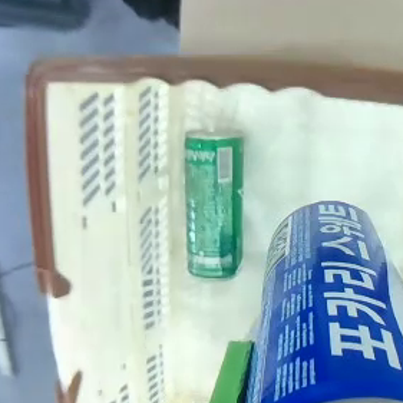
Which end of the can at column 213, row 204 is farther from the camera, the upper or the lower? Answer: lower
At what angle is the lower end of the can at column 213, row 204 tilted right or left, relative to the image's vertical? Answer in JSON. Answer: {"direction": "right", "degrees": 1}
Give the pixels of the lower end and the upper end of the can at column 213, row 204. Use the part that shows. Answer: column 214, row 277 and column 213, row 131
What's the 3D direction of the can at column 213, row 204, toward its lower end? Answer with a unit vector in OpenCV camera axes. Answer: (0.02, 0.97, 0.25)
